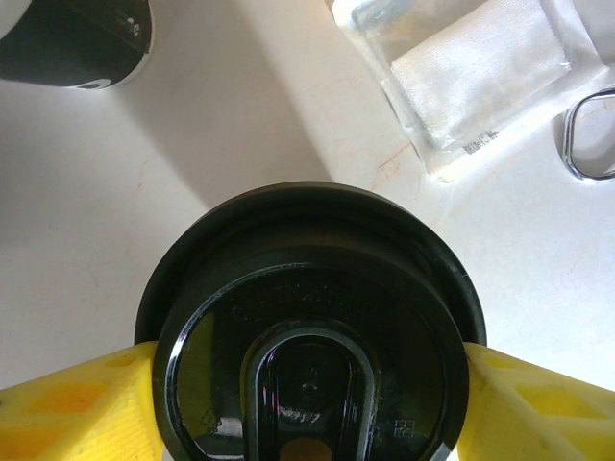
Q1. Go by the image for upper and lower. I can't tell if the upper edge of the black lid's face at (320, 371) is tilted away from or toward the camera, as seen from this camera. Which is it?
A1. toward

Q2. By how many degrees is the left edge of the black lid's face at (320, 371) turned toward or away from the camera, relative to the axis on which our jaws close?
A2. away by 1°

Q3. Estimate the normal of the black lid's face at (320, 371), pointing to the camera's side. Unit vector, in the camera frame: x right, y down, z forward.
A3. x=-0.02, y=0.22, z=-0.97

